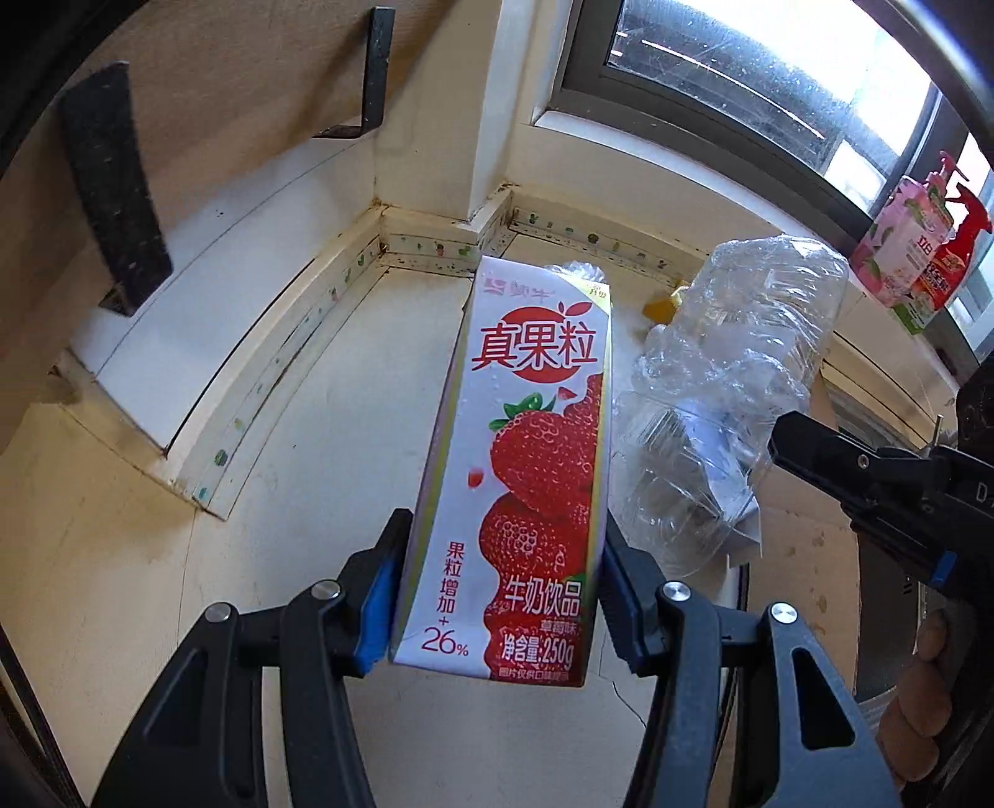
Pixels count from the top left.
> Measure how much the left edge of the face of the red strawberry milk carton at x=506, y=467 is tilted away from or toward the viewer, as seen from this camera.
9 degrees toward the viewer.
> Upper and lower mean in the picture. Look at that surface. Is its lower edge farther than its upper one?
No.
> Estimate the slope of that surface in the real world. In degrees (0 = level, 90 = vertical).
6 degrees.
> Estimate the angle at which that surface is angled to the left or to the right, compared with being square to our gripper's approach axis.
8 degrees to the right.
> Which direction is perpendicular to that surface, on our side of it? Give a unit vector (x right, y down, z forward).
x=0.12, y=-0.46, z=-0.88
